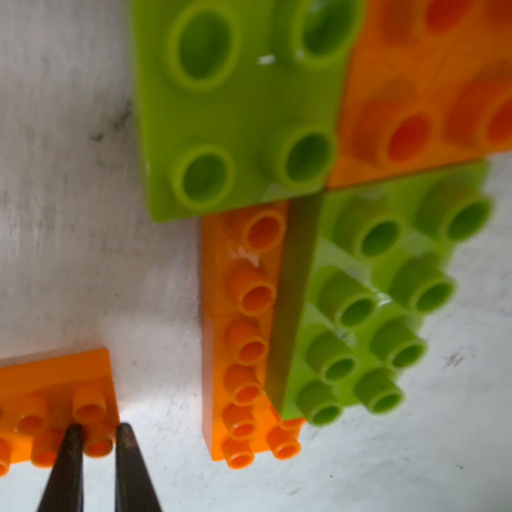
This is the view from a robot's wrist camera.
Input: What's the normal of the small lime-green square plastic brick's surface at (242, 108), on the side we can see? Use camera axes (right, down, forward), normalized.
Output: [0.51, 0.43, -0.75]
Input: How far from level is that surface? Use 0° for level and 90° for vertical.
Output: 1°
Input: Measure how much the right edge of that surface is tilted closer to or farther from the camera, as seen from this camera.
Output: farther by 29°
